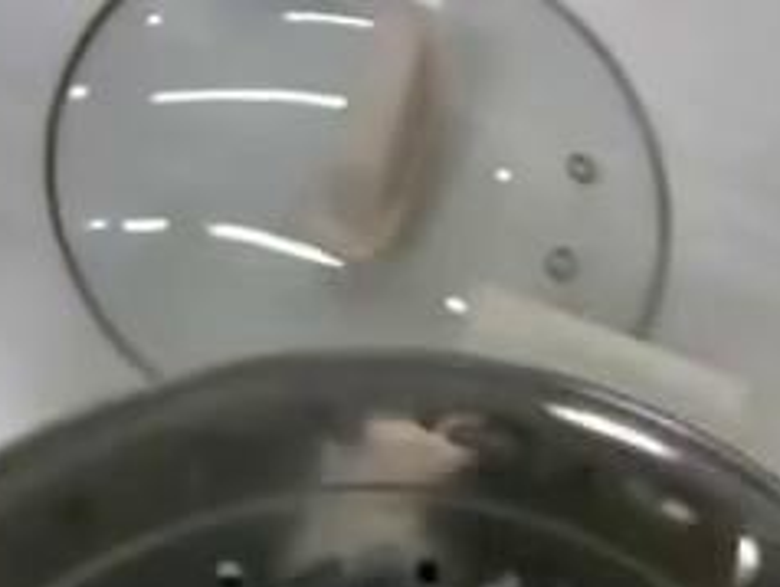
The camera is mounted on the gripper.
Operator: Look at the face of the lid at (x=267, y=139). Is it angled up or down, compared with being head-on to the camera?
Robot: up
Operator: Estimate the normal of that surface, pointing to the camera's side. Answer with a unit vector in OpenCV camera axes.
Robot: [0.09, -0.52, -0.85]
